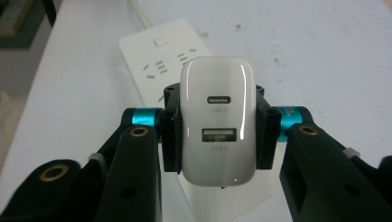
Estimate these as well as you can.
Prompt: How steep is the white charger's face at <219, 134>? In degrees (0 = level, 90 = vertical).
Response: 31 degrees

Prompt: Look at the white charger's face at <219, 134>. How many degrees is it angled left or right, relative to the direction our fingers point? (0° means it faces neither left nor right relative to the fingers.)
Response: 3 degrees left

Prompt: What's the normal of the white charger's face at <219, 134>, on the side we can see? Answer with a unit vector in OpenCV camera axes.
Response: (-0.04, 0.03, -1.00)

